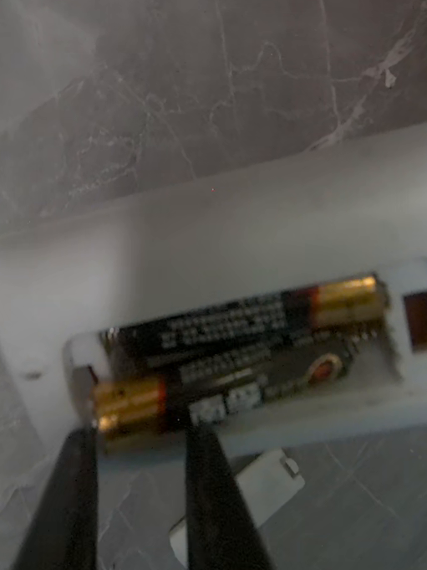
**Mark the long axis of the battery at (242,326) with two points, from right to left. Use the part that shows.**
(387,295) and (103,355)

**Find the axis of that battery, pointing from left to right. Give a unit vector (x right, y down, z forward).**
[0.95, -0.22, -0.21]

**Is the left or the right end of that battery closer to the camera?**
the right end

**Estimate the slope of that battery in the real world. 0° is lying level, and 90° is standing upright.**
28°

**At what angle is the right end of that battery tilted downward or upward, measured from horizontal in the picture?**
12° upward

